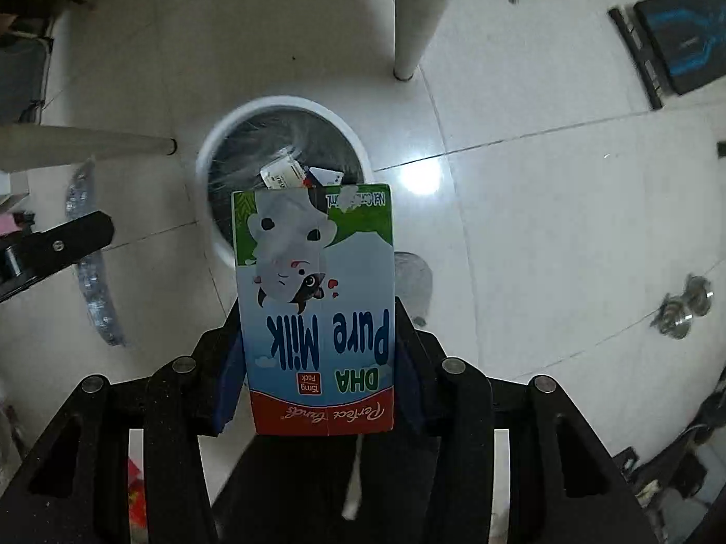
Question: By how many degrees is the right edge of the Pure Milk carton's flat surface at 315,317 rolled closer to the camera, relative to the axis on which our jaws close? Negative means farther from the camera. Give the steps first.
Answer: Normal (right, down, forward): x=0.09, y=0.12, z=-0.99
Line between the fingertips: x=0.99, y=-0.01, z=0.15
Result: 3

